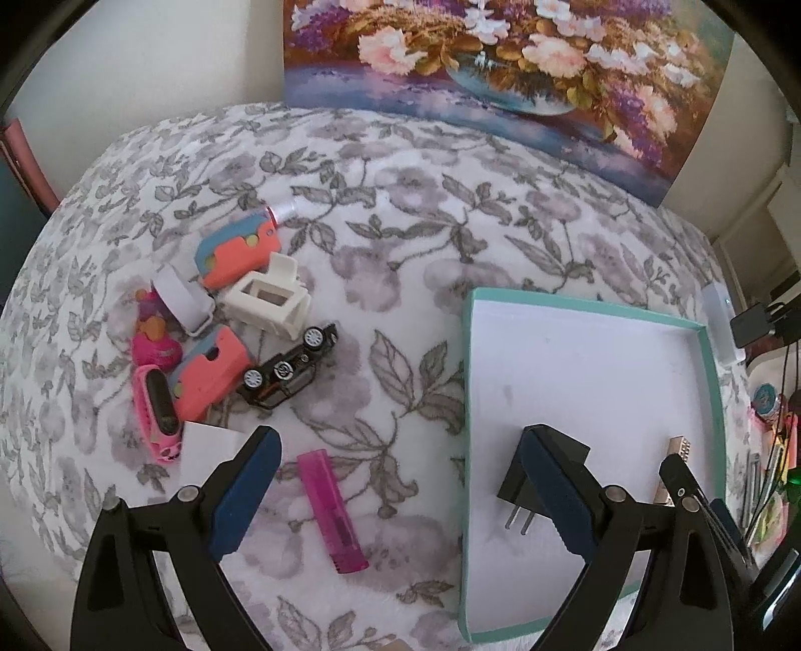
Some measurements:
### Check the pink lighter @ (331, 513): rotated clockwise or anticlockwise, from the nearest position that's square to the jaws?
anticlockwise

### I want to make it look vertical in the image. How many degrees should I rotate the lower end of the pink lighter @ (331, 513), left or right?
turn it 20° left

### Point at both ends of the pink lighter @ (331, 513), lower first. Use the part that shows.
(355, 573) and (310, 451)

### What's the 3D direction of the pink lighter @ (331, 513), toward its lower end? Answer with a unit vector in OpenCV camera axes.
(0.34, 0.86, -0.38)

